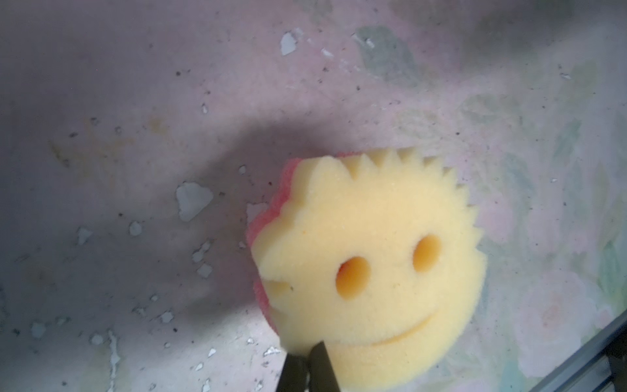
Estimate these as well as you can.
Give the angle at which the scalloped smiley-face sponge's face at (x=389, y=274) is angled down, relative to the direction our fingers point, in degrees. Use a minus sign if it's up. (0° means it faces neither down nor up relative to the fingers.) -20
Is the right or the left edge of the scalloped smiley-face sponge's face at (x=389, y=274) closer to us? Left.
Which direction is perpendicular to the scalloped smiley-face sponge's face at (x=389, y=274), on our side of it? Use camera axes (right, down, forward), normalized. [0.34, 0.03, -0.94]
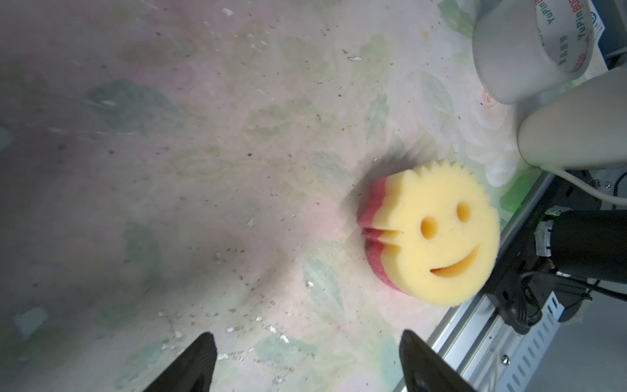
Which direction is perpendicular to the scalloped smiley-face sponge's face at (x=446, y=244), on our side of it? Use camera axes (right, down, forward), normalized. [0.32, -0.08, -0.94]
